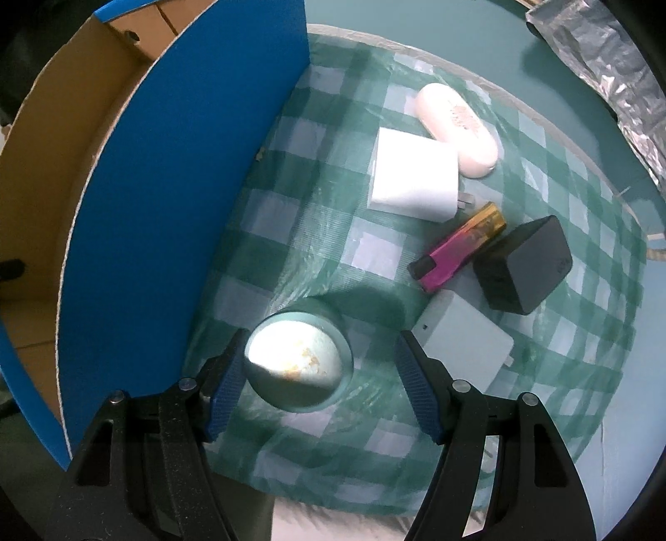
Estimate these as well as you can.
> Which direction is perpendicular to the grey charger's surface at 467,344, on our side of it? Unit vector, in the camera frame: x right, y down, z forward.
[0.00, -0.03, -1.00]
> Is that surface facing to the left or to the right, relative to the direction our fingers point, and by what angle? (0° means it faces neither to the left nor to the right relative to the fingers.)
3 degrees left
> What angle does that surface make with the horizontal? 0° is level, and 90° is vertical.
0 degrees
